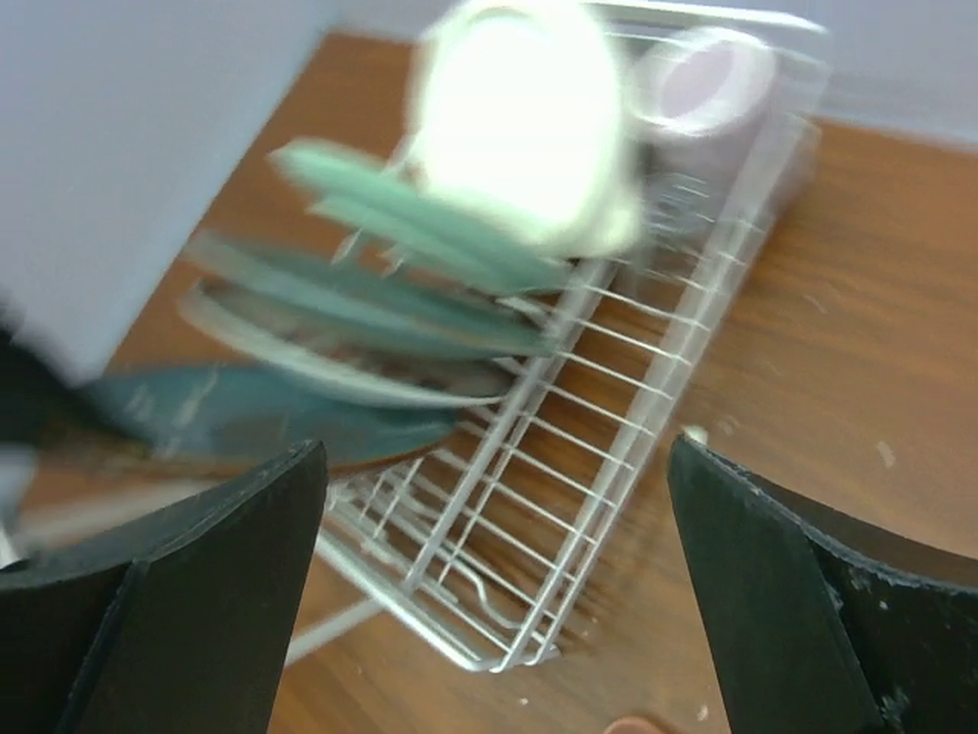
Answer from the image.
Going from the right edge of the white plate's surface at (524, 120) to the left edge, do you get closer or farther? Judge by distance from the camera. farther
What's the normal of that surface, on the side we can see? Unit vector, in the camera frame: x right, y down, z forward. [-0.67, 0.30, -0.67]
